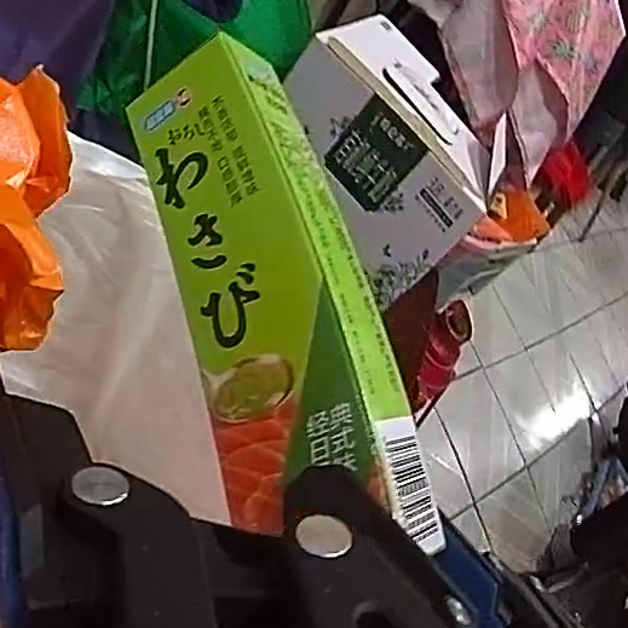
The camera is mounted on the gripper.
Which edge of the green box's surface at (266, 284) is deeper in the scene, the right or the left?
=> the left edge
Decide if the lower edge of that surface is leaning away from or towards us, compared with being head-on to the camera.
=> towards us
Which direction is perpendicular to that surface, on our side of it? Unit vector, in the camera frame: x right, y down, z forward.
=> (-0.39, -0.13, -0.91)
